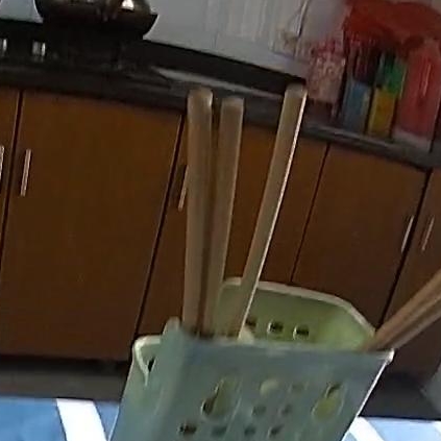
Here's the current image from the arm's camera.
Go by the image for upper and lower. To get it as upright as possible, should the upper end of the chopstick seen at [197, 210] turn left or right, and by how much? turn it right by 10°
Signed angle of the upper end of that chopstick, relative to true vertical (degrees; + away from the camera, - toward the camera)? -28
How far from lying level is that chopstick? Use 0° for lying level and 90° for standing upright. 60°
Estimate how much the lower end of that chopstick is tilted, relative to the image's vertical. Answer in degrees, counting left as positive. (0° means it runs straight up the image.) 2
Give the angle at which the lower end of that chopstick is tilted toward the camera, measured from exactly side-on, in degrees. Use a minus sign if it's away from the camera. -44
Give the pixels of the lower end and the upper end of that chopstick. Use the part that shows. [190, 333] and [198, 87]
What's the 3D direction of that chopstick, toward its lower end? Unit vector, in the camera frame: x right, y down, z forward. x=-0.07, y=0.73, z=0.68
